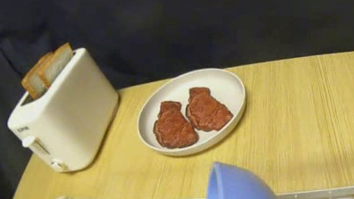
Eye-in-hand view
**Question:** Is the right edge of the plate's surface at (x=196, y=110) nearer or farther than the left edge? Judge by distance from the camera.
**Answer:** Nearer.

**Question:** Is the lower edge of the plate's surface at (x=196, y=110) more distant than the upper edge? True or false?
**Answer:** False.

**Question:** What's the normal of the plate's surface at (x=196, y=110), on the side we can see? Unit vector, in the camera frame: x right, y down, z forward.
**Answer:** [-0.42, -0.71, -0.57]

